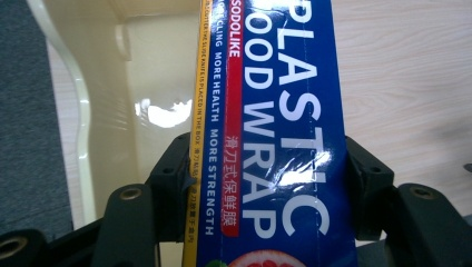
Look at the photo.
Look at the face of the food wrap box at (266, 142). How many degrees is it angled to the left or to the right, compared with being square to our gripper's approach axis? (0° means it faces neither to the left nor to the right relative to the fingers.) 3° right
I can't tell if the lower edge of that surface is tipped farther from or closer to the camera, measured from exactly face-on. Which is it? closer
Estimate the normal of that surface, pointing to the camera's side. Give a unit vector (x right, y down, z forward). x=0.04, y=-0.29, z=-0.96
